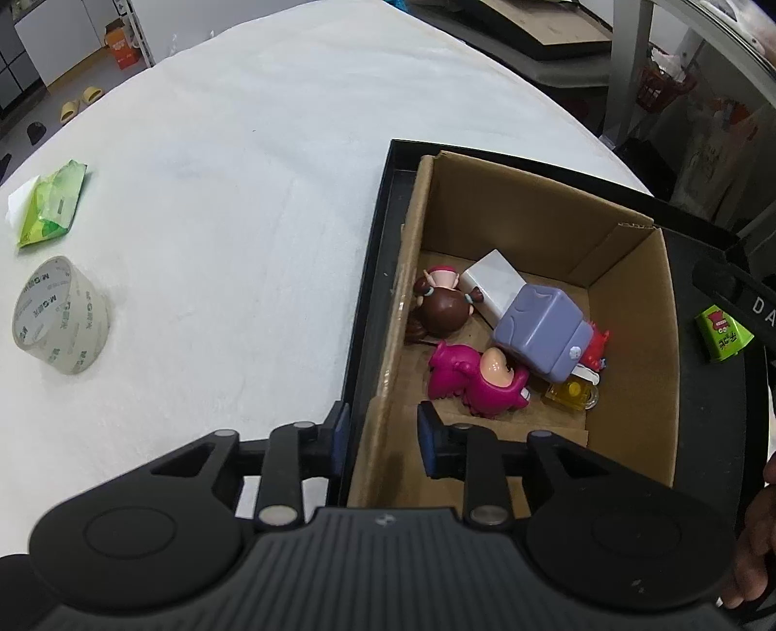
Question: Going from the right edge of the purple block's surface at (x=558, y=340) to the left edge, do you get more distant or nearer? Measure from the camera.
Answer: Nearer.

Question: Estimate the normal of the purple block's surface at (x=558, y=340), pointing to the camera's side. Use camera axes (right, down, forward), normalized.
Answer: [0.14, 0.15, -0.98]

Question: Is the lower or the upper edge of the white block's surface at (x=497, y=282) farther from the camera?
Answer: Upper.

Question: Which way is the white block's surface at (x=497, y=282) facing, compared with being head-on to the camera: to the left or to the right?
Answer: Right.

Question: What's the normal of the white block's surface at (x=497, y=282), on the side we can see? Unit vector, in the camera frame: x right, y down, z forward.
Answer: [0.10, -0.32, -0.94]

